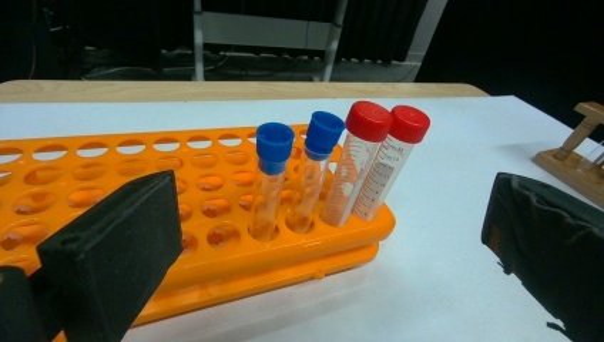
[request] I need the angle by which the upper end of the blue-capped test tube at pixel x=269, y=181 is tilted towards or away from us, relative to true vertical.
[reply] 6° towards us.
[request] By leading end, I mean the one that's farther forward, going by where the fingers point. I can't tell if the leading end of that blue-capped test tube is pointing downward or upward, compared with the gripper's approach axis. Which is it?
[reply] Downward.
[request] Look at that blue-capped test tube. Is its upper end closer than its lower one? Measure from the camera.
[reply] Yep.
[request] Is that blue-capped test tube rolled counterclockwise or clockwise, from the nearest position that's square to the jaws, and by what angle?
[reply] 11° clockwise.
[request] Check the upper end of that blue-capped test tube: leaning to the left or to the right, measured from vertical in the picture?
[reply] To the right.
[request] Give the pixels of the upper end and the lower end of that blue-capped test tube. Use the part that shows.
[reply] x=277, y=123 and x=261, y=240
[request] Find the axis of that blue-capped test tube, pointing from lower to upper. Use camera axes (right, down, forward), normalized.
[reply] x=0.17, y=-0.70, z=-0.69
